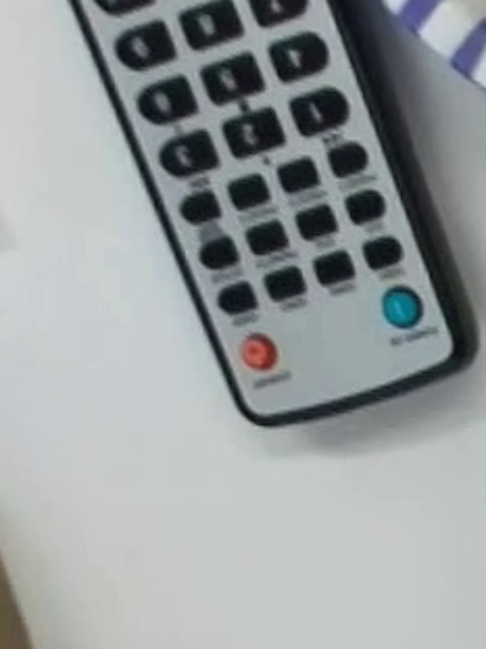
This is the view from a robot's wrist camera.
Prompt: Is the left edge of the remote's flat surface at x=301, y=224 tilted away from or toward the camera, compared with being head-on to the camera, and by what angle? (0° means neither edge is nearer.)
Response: Away by 25°

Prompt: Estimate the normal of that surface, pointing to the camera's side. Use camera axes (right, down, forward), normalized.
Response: [-0.45, 0.05, -0.89]

